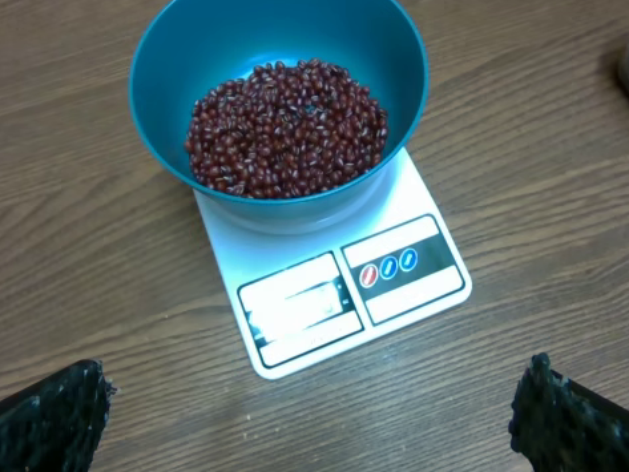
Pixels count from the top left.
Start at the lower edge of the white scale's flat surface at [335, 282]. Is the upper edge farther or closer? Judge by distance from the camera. farther
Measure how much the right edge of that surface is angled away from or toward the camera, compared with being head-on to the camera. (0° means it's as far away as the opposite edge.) away by 3 degrees
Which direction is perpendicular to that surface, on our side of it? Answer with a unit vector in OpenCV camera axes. [0.01, -0.25, -0.97]
